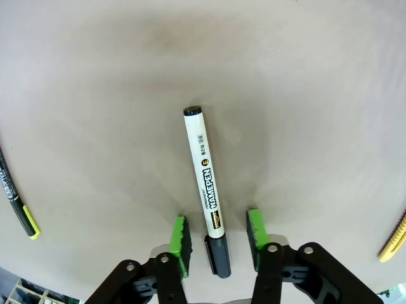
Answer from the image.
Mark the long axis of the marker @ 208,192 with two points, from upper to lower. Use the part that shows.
193,106 and 223,278
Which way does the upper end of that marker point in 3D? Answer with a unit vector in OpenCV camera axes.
x=-0.16, y=-0.91, z=-0.38
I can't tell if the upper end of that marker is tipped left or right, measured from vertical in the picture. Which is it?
left
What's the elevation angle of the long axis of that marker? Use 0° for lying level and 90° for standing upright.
2°
